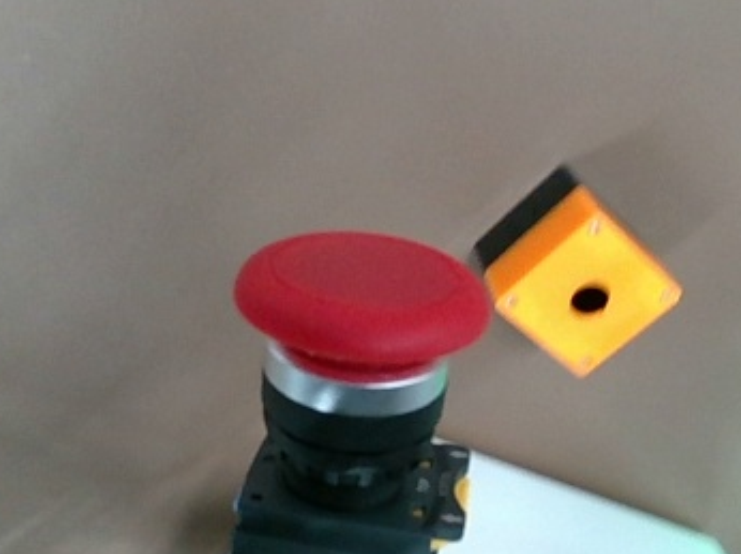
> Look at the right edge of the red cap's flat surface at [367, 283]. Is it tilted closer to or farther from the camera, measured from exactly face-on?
farther from the camera
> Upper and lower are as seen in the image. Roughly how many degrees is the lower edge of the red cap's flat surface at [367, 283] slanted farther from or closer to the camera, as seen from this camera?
closer to the camera by 62°
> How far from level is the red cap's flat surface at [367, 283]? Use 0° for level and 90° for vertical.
86°
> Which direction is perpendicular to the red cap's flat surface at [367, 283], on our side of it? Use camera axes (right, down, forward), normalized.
(0.08, -0.88, -0.46)
